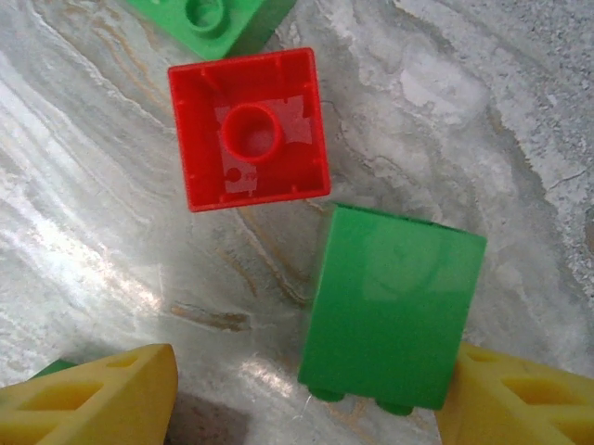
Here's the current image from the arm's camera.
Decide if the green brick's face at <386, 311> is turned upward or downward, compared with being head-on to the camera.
Down.

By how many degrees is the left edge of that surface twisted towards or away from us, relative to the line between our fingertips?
Away by 2 deg.

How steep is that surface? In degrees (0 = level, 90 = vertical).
2 deg.

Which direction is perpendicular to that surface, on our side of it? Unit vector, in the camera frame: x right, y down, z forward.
x=-0.05, y=0.11, z=-0.99

